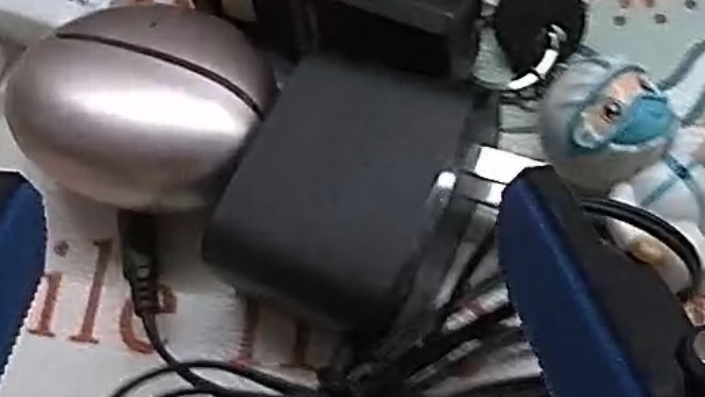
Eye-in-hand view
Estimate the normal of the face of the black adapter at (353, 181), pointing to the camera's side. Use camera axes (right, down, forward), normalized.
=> (-0.18, -0.41, -0.90)
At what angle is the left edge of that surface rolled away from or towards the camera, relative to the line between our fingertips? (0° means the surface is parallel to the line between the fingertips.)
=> away by 15°
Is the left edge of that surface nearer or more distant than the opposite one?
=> more distant
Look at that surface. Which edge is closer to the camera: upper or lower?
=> lower
